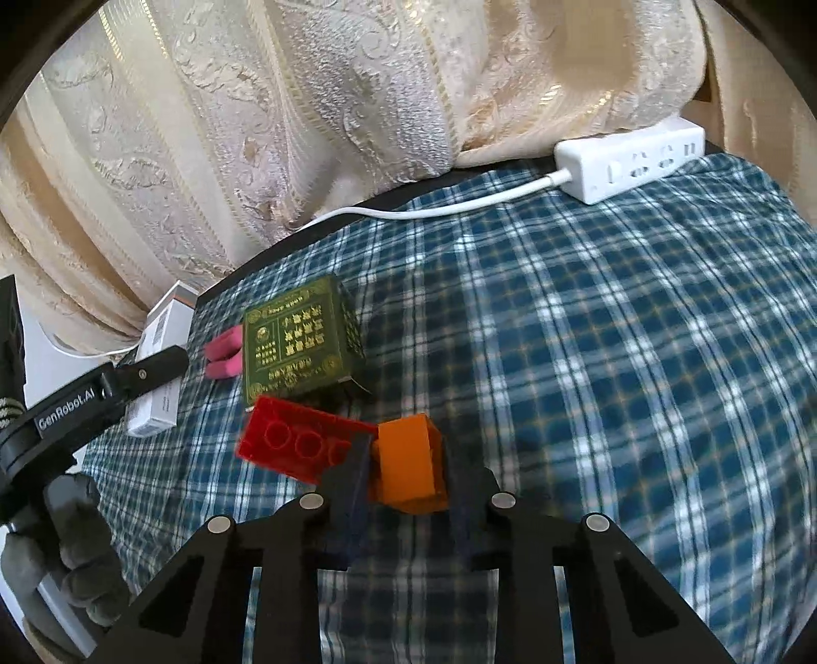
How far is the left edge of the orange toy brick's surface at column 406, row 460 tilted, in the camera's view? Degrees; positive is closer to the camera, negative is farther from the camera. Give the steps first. Normal (right, down, forward): [-0.38, -0.54, -0.75]
Result: -23
